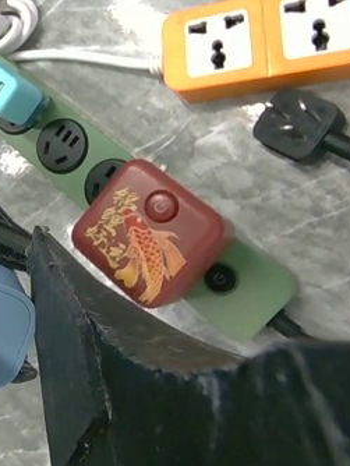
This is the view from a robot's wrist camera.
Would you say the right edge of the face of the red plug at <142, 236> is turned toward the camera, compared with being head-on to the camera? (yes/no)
yes
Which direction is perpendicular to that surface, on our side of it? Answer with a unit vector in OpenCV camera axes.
[-0.17, -0.06, -0.98]
